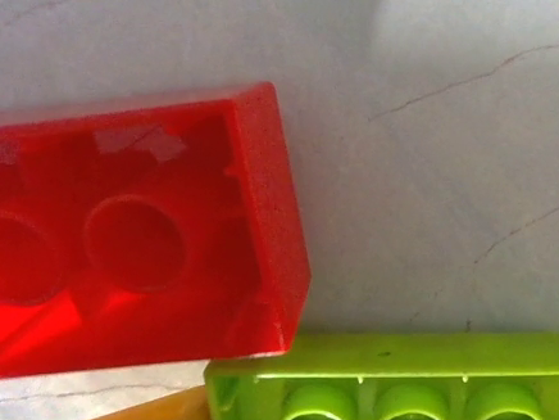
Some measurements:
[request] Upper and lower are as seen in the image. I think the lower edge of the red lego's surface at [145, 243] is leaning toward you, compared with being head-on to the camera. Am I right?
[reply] no
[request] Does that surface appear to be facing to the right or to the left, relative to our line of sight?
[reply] to the left
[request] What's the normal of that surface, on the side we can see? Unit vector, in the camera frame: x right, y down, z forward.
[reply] (-0.24, 0.30, -0.93)
